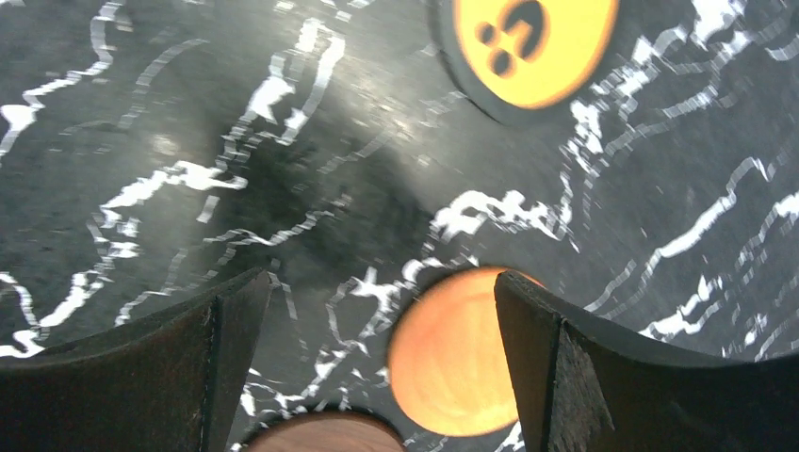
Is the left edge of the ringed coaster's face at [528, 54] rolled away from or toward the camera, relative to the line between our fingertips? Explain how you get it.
Normal (right, down, forward): [0.22, 0.28, -0.93]
Line between the fingertips: [1.00, -0.01, 0.01]
Result: Toward
